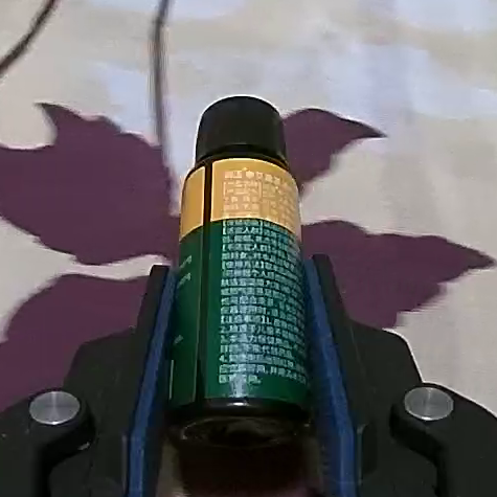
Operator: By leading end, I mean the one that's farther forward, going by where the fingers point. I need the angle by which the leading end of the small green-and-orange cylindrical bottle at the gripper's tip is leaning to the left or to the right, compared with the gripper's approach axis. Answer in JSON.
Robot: {"direction": "left", "degrees": 1}
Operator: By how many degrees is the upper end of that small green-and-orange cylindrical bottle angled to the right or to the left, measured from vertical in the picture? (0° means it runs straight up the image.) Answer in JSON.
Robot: {"direction": "left", "degrees": 1}
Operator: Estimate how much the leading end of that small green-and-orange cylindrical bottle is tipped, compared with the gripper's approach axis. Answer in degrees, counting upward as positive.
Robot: 30
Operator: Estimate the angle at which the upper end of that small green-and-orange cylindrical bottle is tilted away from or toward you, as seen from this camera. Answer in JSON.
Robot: {"direction": "away", "degrees": 34}
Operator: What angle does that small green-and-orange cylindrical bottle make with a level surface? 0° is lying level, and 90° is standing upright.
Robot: 3 deg
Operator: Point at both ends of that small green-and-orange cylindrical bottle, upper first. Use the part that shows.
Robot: x=237, y=96 and x=245, y=446
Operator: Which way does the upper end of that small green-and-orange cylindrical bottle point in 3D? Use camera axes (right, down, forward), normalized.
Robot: x=-0.02, y=-0.83, z=0.55
